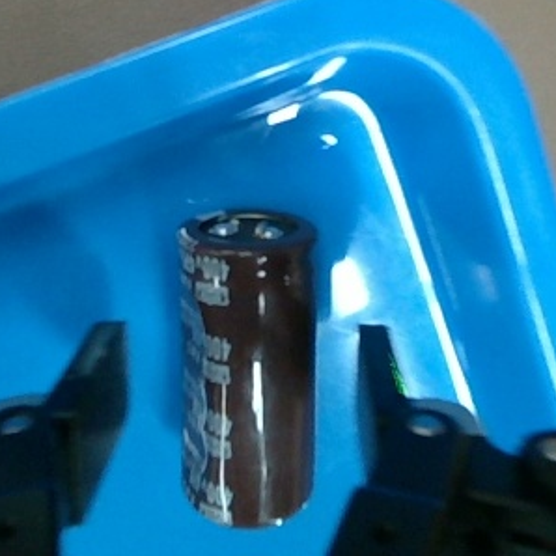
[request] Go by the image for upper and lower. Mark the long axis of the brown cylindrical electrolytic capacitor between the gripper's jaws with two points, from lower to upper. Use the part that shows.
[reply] x=249, y=528 and x=253, y=212
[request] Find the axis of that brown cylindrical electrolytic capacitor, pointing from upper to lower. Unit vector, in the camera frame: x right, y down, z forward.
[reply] x=-0.01, y=0.96, z=0.27
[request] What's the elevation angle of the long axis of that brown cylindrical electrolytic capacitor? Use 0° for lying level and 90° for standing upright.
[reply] 5 deg.
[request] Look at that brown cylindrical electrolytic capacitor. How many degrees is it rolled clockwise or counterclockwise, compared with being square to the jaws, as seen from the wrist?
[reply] CW by 2 deg.
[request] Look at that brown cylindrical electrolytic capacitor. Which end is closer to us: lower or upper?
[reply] Upper.
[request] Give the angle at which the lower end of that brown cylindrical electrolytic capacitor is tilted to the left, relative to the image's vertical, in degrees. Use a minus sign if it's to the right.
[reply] 1
